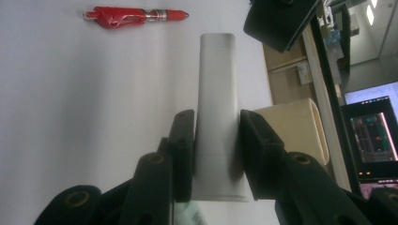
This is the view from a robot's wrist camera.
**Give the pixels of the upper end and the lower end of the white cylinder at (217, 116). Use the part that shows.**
(217, 33) and (218, 200)

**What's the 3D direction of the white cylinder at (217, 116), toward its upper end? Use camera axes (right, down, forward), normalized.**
[0.03, -0.95, 0.33]

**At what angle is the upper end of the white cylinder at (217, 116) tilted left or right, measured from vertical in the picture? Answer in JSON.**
{"direction": "none", "degrees": 0}

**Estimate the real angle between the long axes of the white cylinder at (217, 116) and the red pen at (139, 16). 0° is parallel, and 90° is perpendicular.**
49 degrees.

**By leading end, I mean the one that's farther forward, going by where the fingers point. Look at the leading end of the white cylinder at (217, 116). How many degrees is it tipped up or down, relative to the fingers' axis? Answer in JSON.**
{"direction": "up", "degrees": 53}

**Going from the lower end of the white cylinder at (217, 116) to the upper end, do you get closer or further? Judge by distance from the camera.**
Further.

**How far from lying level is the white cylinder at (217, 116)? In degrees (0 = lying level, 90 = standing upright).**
2 degrees.

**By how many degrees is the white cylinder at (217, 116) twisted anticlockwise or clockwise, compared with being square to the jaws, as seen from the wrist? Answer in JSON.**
{"direction": "clockwise", "degrees": 2}

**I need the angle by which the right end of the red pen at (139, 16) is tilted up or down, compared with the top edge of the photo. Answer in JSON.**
{"direction": "up", "degrees": 2}

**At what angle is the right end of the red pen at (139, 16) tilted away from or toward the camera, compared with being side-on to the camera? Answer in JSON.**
{"direction": "away", "degrees": 52}

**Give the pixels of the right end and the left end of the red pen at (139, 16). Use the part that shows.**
(188, 14) and (85, 19)

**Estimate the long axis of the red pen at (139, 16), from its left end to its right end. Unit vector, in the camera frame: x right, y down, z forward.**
[0.44, -0.40, 0.80]

